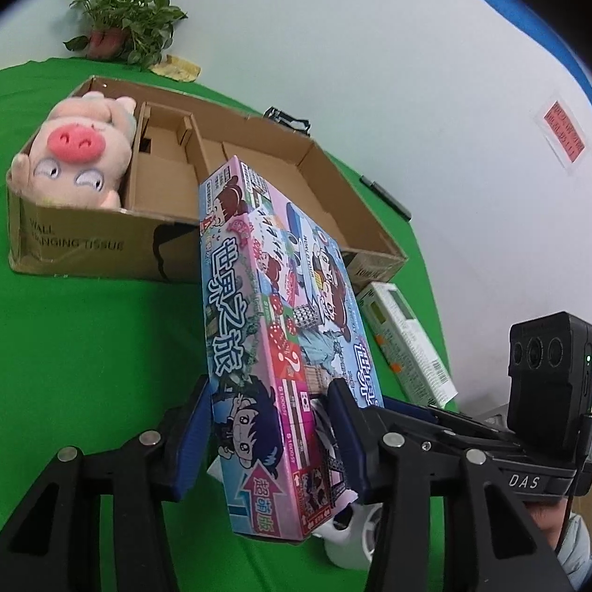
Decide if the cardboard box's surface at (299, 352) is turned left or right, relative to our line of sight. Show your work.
Normal (right, down, forward): x=0.81, y=-0.40, z=-0.43
Result: Right.
